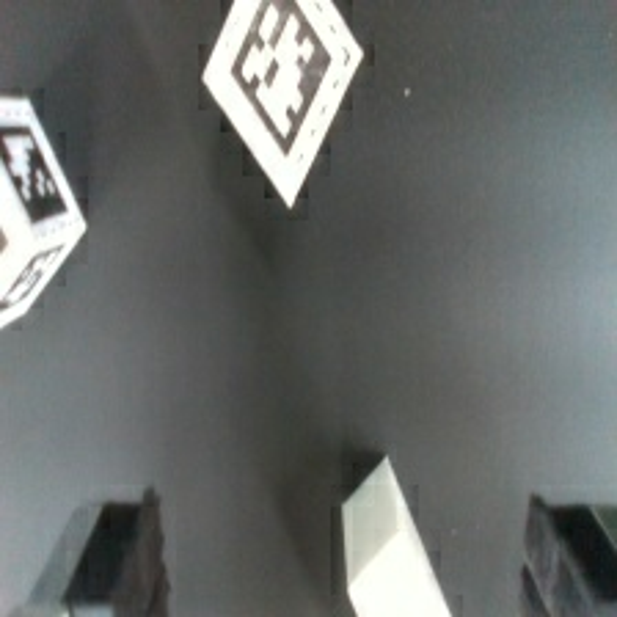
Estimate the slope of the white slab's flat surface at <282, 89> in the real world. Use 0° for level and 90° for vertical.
1°.
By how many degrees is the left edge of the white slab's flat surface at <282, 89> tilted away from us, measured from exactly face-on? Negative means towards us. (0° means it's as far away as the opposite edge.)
4
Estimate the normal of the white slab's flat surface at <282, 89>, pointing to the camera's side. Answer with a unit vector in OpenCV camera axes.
[-0.02, 0.20, -0.98]
